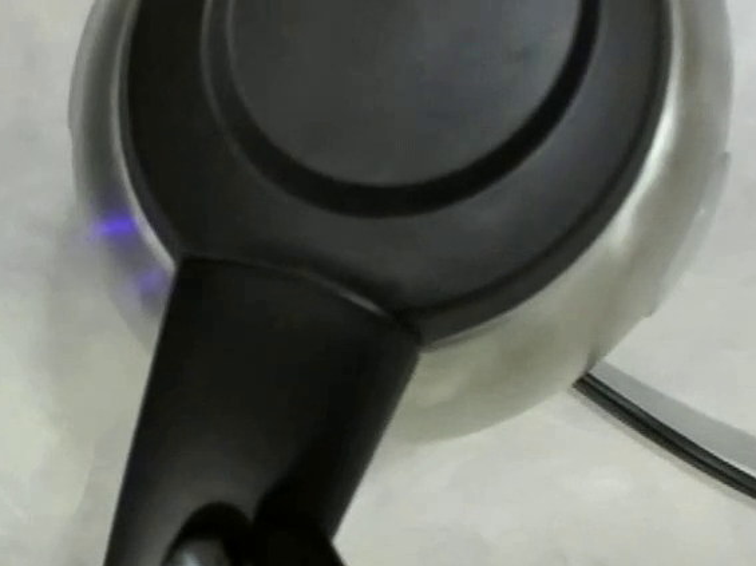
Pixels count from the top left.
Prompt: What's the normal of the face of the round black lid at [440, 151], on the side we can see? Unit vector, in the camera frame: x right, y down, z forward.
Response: x=0.00, y=-0.08, z=-1.00

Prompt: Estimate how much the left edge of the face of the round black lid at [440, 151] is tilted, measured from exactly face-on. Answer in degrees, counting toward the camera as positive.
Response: 3

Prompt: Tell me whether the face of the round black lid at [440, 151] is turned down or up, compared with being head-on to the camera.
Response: up

